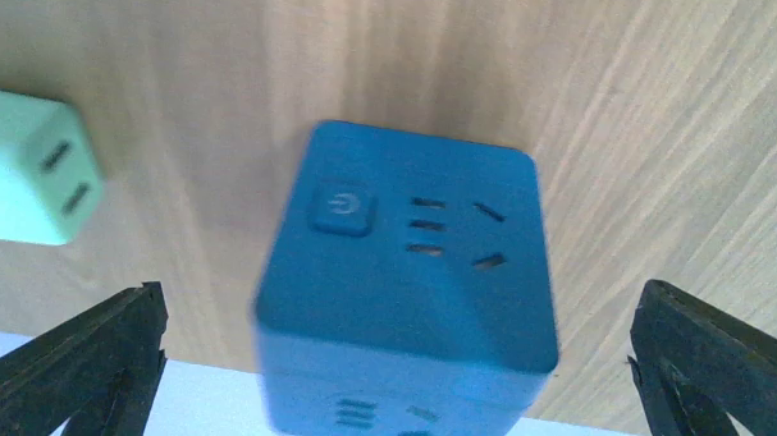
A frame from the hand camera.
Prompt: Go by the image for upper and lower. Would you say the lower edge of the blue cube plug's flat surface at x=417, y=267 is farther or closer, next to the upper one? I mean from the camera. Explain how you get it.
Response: Normal (right, down, forward): x=0.10, y=-0.64, z=-0.77
Result: Closer.

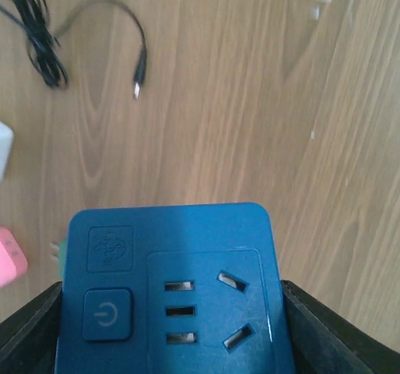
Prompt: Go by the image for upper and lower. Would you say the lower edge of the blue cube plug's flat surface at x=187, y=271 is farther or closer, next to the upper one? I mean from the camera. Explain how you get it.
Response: Normal (right, down, forward): x=0.06, y=-0.40, z=-0.91
Result: Closer.

